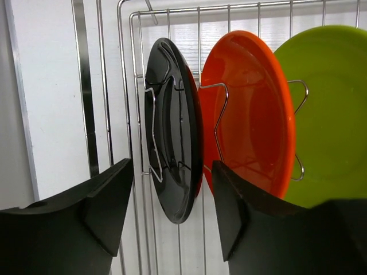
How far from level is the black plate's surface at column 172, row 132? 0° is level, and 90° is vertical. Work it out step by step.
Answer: Normal (right, down, forward): [-0.90, 0.10, -0.42]
Up: [-0.09, 0.17, -0.98]
Result: 59°
